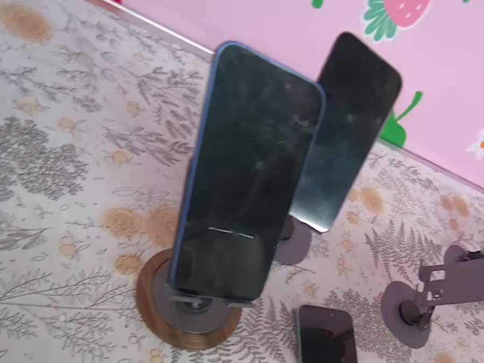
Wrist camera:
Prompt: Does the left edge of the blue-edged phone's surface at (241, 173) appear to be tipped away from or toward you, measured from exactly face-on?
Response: Toward.

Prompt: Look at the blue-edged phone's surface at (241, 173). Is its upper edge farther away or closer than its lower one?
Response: Closer.

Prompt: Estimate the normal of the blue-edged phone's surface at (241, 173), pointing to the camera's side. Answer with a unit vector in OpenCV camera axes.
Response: x=0.26, y=0.30, z=-0.92

